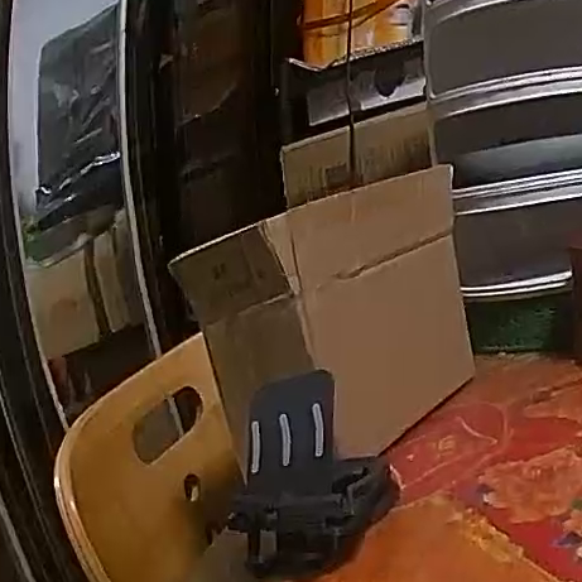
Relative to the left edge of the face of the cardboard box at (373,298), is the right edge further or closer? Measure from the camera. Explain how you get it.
Normal (right, down, forward): x=0.71, y=-0.13, z=-0.69
Result: further

